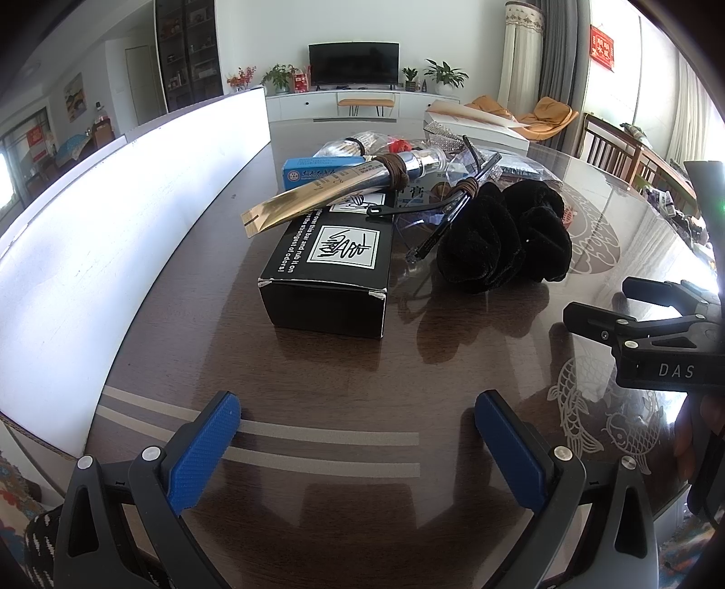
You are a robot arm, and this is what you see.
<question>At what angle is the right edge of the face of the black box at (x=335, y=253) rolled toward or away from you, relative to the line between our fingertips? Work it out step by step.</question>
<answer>Normal (right, down, forward): x=0.01, y=-0.68, z=-0.73
Line between the fingertips: x=1.00, y=0.01, z=0.04
Result: Toward by 1°</answer>
